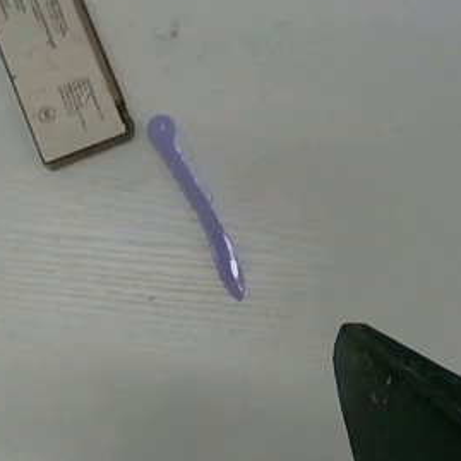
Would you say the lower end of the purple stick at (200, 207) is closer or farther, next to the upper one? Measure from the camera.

Closer.

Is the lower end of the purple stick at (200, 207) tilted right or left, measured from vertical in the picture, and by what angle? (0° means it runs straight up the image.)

28° right.

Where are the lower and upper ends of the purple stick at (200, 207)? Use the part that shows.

(247, 297) and (153, 117)

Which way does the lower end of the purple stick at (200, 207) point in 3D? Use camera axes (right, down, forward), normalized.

(0.46, 0.88, -0.09)

